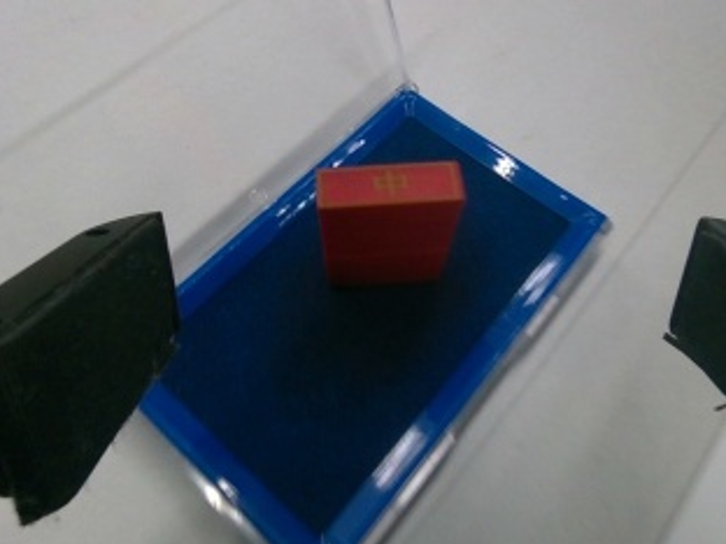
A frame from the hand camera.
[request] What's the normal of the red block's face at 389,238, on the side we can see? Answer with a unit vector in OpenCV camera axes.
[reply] [0.05, 0.88, -0.47]
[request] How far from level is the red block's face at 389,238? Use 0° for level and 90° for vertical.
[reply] 89 degrees.
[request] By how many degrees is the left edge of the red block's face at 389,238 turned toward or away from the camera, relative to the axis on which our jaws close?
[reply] Toward by 4 degrees.
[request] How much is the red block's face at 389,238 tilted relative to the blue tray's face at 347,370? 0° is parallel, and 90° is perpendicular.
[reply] 89 degrees.
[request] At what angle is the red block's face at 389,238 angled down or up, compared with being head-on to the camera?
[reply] Down by 59 degrees.
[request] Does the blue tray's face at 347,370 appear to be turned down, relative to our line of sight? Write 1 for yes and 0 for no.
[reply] 0
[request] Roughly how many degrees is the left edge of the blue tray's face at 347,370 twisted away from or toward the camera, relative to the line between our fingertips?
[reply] Toward by 2 degrees.
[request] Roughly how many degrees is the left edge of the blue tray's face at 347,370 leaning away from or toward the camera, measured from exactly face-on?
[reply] Away by 2 degrees.
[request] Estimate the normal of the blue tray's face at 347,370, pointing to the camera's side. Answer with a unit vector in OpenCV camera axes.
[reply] [-0.01, -0.45, -0.89]
